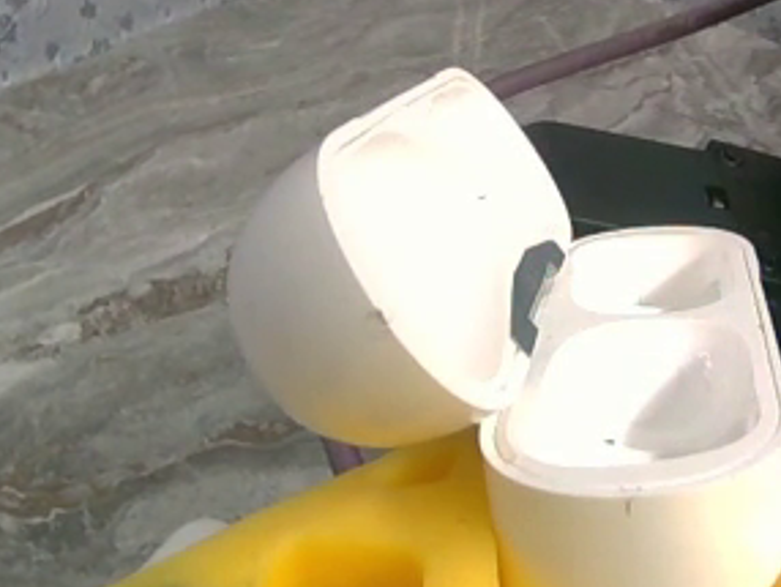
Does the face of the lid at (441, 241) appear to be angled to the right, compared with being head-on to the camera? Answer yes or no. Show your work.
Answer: Normal (right, down, forward): (0.77, -0.47, -0.43)
Result: Yes.
